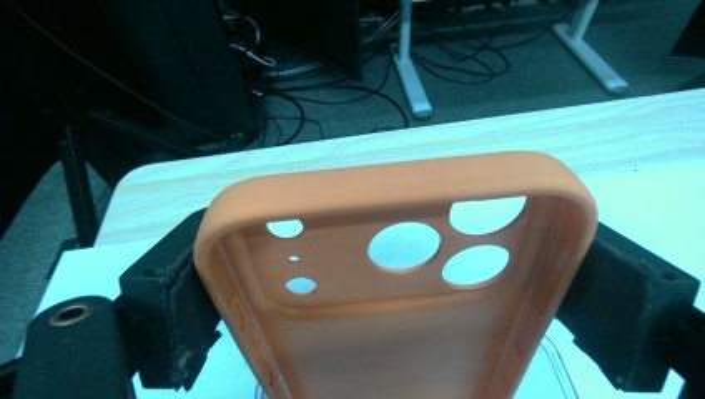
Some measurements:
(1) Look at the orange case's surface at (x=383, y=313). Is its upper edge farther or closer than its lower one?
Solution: closer
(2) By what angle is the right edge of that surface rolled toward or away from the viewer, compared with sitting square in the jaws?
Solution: away by 1°
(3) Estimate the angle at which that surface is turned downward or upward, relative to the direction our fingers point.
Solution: down by 17°
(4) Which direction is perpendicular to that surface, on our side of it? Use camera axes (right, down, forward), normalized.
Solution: [0.02, 0.56, -0.83]
